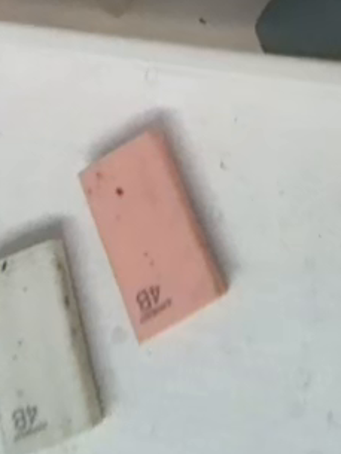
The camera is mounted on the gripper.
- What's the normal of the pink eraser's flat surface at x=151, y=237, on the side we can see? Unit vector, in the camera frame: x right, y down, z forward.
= x=-0.29, y=0.03, z=-0.96
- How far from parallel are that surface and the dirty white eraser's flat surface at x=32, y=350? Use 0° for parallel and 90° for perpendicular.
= 1 degree
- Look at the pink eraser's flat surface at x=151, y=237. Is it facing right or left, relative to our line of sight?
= left
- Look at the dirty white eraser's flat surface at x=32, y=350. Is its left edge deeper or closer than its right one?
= deeper
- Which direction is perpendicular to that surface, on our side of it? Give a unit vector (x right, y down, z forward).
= x=-0.27, y=0.01, z=-0.96
